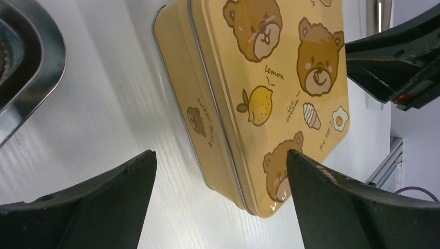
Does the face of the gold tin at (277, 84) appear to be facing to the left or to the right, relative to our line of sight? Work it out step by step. Normal (right, down, forward): (0.63, 0.10, -0.77)
Result: right
